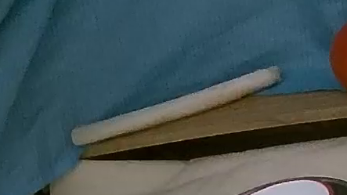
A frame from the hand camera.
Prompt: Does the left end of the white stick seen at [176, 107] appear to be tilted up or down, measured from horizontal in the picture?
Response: Down

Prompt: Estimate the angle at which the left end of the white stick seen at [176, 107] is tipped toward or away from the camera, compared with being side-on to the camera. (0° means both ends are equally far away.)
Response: Away by 13 deg

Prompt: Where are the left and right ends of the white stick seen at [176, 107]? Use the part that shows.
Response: [72, 142] and [281, 78]

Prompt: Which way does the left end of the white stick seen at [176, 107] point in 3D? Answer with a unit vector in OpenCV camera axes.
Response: (-0.94, 0.27, 0.22)

